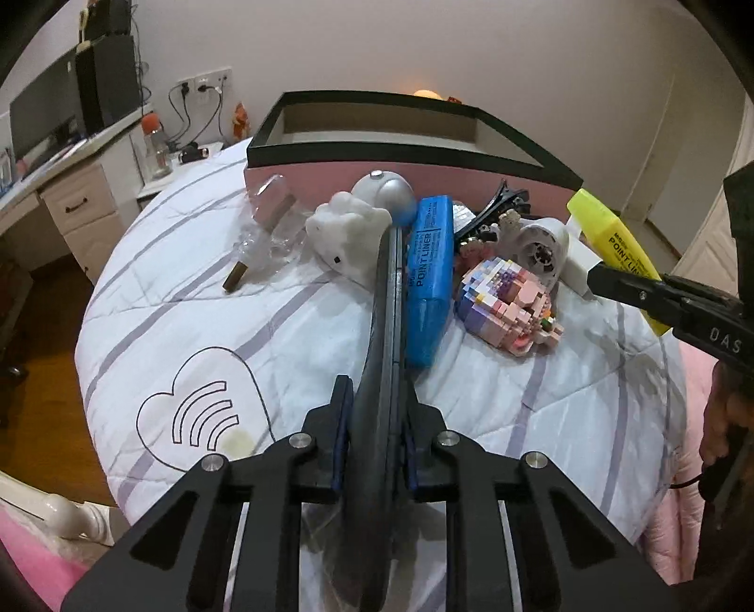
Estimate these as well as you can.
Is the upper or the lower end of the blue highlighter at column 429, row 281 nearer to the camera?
lower

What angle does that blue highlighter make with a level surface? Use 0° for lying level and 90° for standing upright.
14 degrees

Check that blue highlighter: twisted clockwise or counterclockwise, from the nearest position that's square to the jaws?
clockwise

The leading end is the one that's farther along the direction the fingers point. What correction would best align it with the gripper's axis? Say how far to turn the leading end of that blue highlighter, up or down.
turn it 50 degrees down

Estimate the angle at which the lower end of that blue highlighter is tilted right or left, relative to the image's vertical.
5 degrees left

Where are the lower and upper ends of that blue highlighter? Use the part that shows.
column 419, row 368 and column 435, row 194

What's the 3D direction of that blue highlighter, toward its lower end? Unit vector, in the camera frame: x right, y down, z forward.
[-0.17, 0.88, -0.44]

